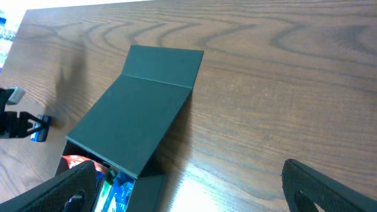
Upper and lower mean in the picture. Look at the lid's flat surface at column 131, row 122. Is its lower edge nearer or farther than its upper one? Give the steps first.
Normal (right, down, forward): (-0.26, -0.62, -0.74)
Result: nearer
